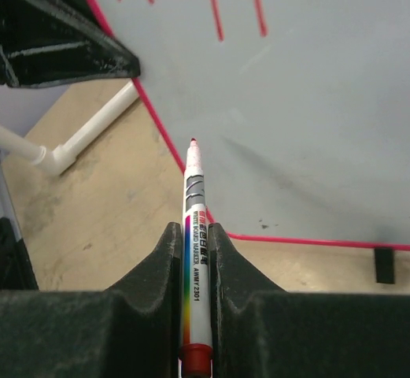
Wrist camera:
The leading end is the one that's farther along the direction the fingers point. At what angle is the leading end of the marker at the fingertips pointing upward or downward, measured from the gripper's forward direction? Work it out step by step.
Ends: upper (194, 138); lower (196, 377)
Axis, lower to upper (right, down, forward): (-0.03, -0.55, 0.83)
Fingers: (-0.01, -0.72, 0.70)
Result: 12° downward.
